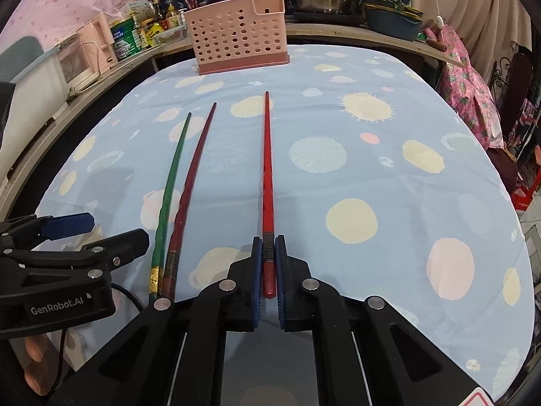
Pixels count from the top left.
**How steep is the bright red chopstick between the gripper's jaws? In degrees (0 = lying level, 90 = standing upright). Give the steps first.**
Ends: lower (269, 298); upper (266, 91)
Axis, upper to lower (right, down, forward): x=0.02, y=0.79, z=-0.61
Up: x=-0.11, y=-0.58, z=-0.81
Result: 2°

